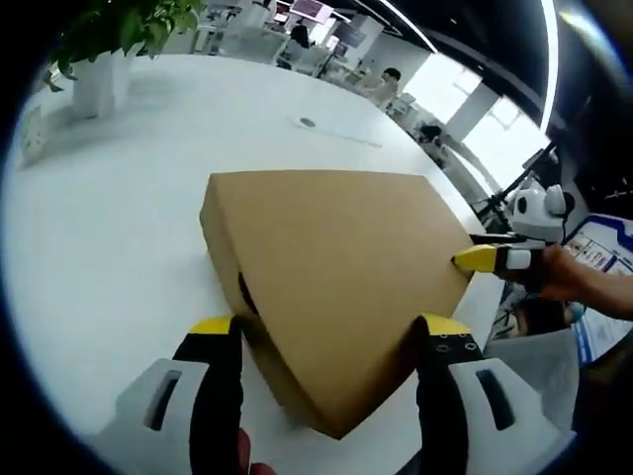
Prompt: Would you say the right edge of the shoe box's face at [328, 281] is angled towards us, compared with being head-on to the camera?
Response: No

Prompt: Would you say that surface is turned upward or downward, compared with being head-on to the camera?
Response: Upward

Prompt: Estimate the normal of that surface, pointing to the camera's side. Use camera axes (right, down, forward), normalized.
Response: (0.41, -0.53, -0.74)

